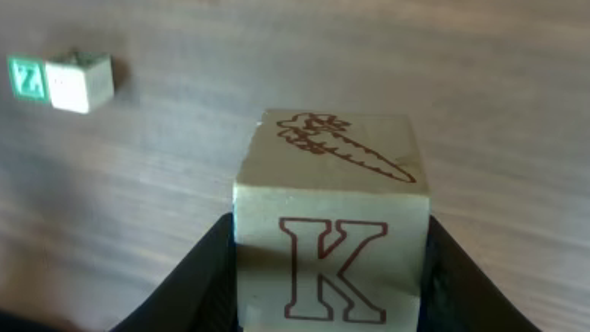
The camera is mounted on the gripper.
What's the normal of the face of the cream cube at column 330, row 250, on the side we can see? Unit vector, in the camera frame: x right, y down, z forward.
[-0.10, 0.47, -0.88]
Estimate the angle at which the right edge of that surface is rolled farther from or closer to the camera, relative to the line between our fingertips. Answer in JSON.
{"direction": "closer", "degrees": 1}
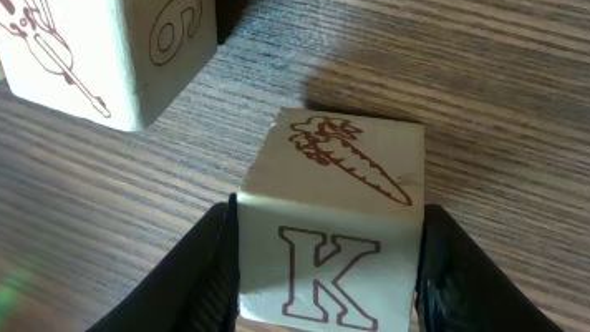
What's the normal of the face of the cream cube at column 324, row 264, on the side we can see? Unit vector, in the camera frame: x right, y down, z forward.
[-0.20, 0.57, -0.79]
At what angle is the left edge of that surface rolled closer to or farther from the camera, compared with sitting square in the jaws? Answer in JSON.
{"direction": "farther", "degrees": 8}
